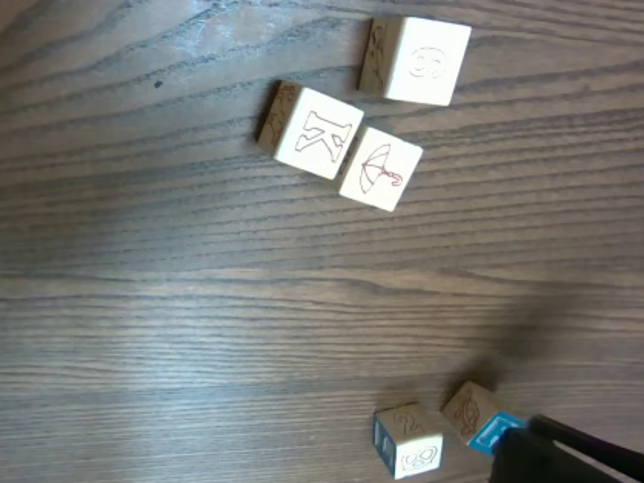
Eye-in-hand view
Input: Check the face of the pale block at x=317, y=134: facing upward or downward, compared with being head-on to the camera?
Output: downward
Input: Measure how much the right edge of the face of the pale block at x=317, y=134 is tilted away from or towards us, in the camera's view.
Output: away from us by 22 degrees
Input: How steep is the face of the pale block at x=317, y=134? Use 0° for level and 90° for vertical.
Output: 1 degree
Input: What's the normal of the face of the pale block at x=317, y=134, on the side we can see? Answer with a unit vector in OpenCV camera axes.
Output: x=0.37, y=0.36, z=-0.86
